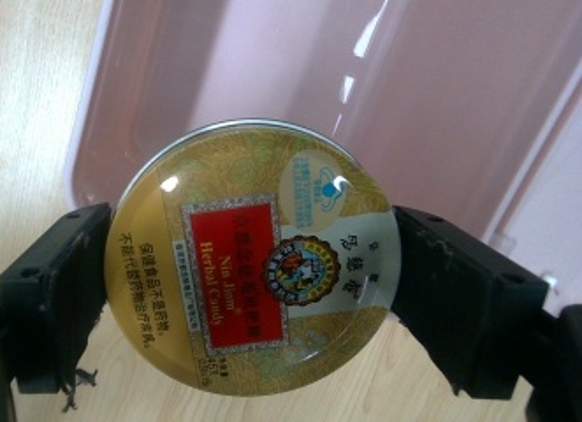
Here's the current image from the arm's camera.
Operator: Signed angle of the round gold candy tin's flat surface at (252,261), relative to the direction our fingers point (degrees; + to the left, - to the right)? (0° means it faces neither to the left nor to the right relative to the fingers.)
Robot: 0
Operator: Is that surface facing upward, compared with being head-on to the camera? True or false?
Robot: false
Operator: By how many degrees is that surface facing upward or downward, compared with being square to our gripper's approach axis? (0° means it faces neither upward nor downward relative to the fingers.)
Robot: upward by 4 degrees
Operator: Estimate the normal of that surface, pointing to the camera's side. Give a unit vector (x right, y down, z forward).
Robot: (0.21, 0.25, -0.95)
